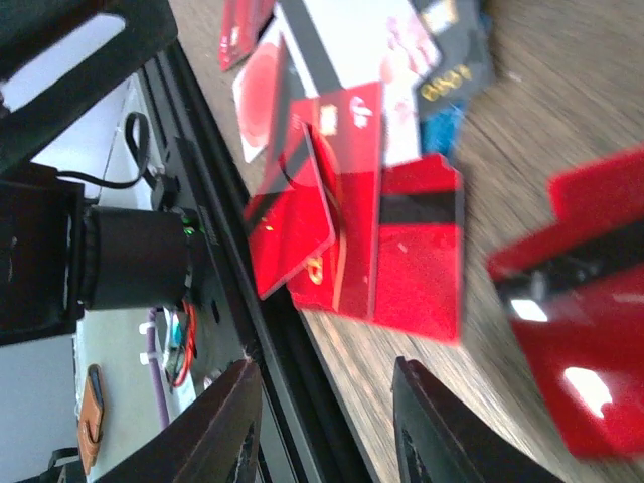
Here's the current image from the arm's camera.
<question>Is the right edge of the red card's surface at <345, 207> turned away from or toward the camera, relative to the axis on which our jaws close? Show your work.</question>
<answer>Normal (right, down, forward): [-0.76, 0.05, -0.64]
Line between the fingertips: [1.00, 0.00, -0.01]
Result: toward</answer>
